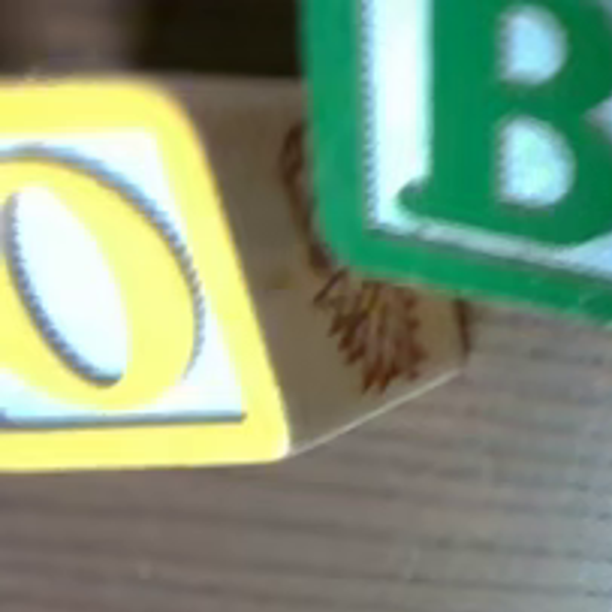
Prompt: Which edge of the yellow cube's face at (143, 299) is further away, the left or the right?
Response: The left edge.

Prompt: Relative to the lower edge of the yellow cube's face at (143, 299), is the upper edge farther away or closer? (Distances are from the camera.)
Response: Closer.

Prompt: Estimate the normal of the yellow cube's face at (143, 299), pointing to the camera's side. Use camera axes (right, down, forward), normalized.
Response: [-0.55, 0.20, -0.81]

